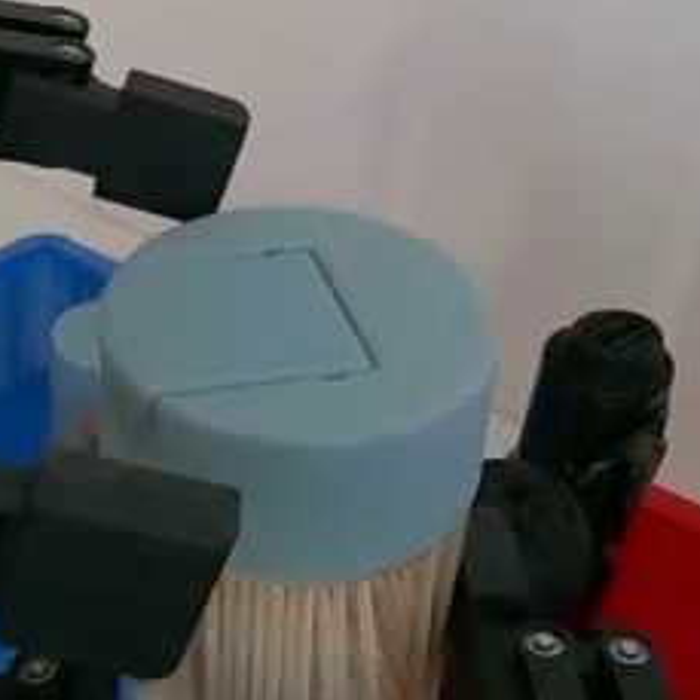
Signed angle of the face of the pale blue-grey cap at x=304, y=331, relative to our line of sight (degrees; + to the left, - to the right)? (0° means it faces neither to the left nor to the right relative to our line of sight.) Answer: -7
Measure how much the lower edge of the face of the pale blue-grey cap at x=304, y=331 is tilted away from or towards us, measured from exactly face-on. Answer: towards by 52°
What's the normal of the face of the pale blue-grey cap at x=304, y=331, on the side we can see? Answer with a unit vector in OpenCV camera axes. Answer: x=0.10, y=-0.78, z=-0.62
